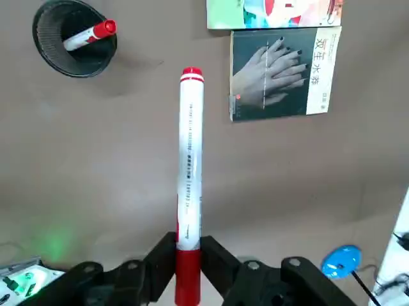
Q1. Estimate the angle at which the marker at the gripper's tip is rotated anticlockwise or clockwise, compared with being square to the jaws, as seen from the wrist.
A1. 2 degrees clockwise

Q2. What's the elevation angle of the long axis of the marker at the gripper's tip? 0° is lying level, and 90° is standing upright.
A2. 30 degrees

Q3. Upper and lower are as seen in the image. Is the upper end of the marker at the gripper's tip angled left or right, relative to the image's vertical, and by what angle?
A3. 2 degrees right

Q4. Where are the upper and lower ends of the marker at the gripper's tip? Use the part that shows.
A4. 193,67 and 186,305

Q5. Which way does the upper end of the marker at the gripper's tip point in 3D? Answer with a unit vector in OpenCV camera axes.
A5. (0.02, -1.00, 0.08)

